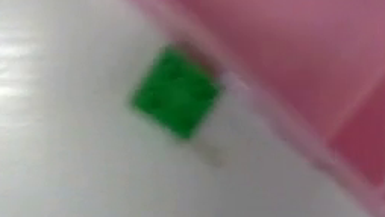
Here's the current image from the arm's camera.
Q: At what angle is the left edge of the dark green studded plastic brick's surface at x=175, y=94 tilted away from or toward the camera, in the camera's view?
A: Toward the camera by 7 degrees.
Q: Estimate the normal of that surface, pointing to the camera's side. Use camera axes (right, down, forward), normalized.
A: (0.14, 0.14, -0.98)
